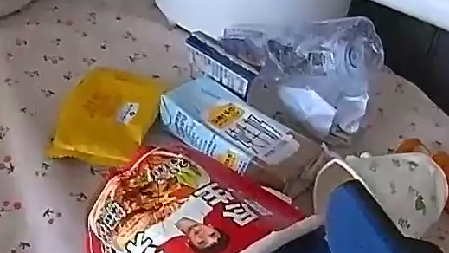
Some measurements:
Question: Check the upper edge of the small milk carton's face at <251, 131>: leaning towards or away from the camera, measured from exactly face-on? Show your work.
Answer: Normal (right, down, forward): [0.09, -0.76, -0.64]
Result: away from the camera

